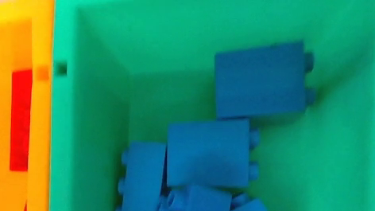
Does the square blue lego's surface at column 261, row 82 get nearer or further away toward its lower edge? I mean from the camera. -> nearer
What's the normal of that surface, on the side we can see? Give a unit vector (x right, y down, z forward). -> x=-0.15, y=-0.26, z=-0.95
